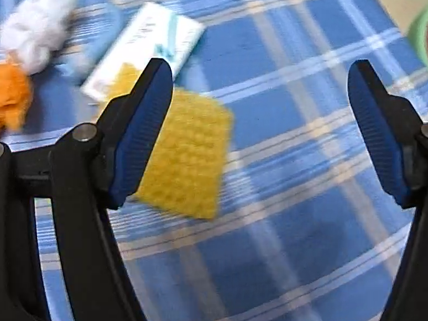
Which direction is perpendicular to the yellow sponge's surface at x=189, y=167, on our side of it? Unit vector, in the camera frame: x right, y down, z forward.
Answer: x=0.36, y=-0.08, z=-0.93
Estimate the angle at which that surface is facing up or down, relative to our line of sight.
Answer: up by 3 deg
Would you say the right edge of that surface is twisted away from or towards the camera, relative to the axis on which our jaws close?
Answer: away from the camera
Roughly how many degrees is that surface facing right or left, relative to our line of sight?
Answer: right by 18 deg
